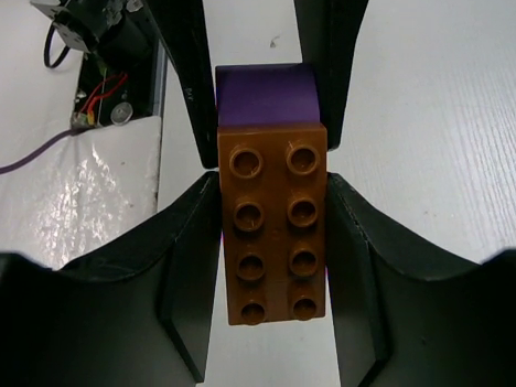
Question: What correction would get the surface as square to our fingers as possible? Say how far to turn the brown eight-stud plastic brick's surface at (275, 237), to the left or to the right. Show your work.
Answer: Normal (right, down, forward): x=-0.01, y=0.34, z=-0.94
Fingers: x=0.03, y=-0.85, z=0.52
Result: turn it 3° to the left

